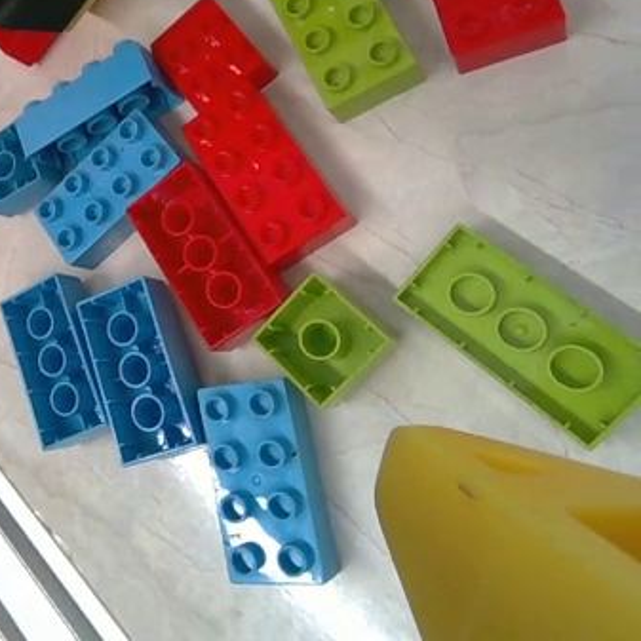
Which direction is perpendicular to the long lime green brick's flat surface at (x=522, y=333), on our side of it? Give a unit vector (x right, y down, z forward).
x=-0.27, y=-0.04, z=-0.96
